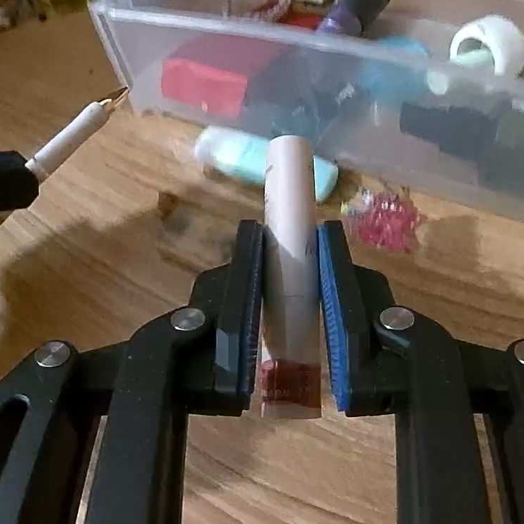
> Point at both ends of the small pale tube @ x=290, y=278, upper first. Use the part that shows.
x=289, y=136 and x=291, y=418
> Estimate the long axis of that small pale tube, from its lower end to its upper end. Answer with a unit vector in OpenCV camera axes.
[0.02, -0.95, 0.32]
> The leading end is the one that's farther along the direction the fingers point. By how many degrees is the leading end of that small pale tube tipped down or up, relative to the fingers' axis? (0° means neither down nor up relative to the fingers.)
up by 39°
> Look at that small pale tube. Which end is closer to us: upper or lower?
lower
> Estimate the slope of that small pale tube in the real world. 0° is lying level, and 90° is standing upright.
9°
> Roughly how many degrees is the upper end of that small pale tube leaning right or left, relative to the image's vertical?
0°
